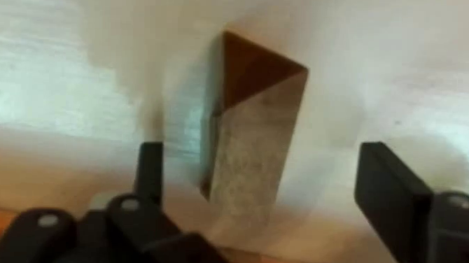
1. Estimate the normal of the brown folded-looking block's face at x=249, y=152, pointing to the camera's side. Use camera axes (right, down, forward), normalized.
x=0.11, y=0.63, z=-0.77
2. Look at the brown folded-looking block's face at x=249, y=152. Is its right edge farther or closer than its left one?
farther
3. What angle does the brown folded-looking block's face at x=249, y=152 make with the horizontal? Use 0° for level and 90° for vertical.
2 degrees
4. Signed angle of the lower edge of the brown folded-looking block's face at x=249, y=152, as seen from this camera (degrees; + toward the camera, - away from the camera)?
-42
